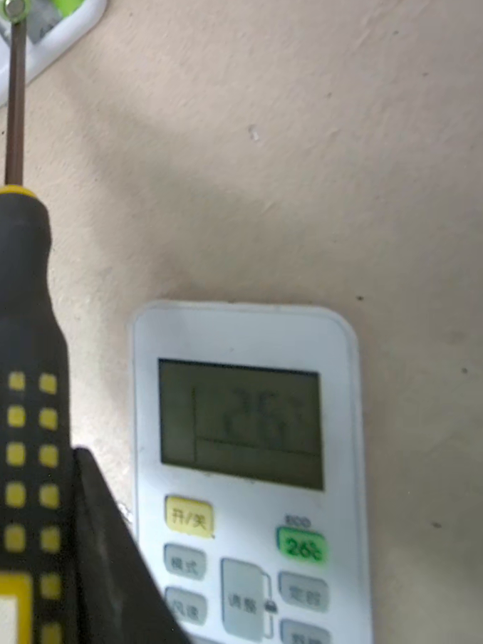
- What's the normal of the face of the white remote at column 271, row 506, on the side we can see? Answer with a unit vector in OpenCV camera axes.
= (0.00, 0.11, -0.99)
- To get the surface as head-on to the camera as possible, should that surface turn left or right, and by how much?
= turn it left by 1°
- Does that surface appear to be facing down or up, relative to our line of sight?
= down
